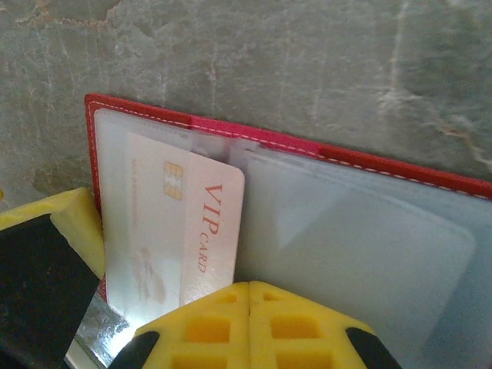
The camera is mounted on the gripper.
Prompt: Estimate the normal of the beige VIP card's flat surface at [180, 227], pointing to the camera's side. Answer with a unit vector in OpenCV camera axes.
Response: (-0.57, 0.21, -0.80)

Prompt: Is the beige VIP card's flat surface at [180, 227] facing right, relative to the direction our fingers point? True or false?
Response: false

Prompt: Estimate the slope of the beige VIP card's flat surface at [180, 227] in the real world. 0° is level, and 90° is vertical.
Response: 2°

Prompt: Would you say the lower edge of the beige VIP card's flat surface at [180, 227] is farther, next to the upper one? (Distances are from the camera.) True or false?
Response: true

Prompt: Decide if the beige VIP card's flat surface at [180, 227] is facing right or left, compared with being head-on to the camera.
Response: left

